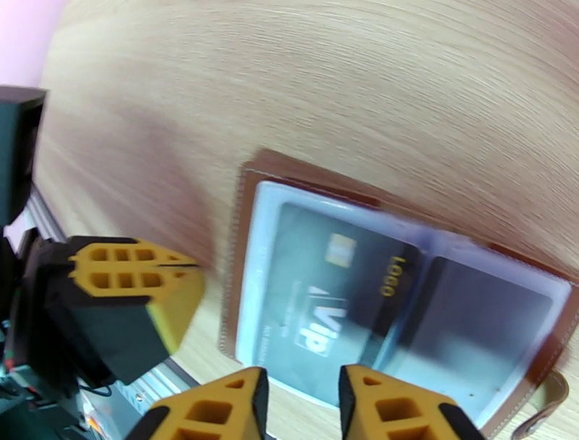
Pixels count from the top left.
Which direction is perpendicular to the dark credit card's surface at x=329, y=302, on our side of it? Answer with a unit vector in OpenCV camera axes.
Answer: [-0.44, 0.19, -0.88]
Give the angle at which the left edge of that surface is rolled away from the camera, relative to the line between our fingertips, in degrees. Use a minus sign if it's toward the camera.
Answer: 23
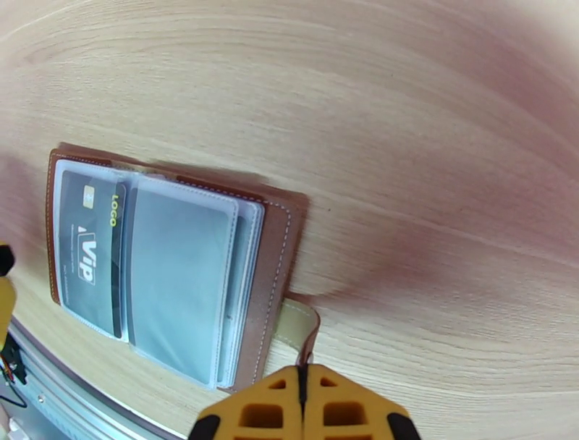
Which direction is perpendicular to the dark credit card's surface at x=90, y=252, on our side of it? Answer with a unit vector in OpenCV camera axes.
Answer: [-0.13, 0.16, -0.98]
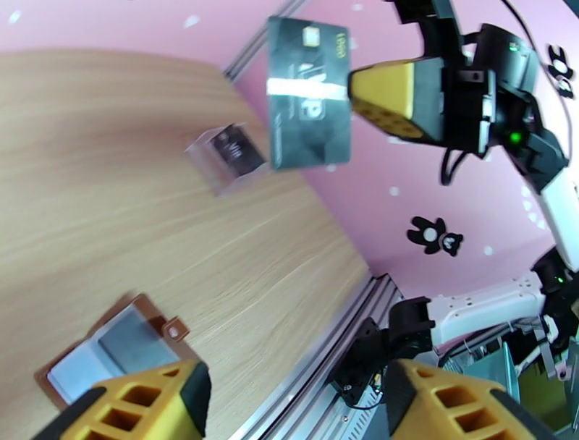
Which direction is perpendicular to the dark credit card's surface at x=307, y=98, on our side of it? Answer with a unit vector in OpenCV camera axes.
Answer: [0.38, 0.28, -0.88]
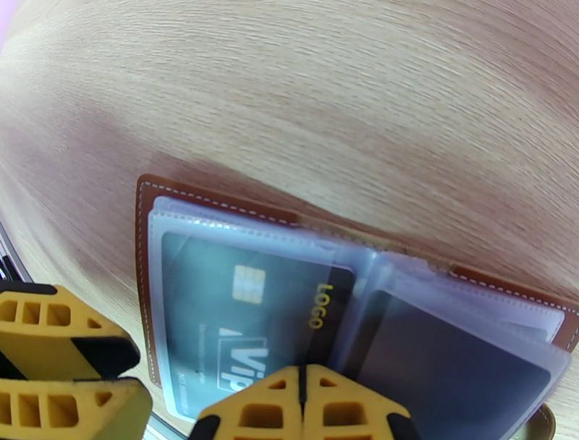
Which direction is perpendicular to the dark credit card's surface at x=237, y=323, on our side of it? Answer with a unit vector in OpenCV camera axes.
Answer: [-0.17, 0.28, -0.95]
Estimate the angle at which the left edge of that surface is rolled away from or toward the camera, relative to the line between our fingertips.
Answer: away by 7 deg
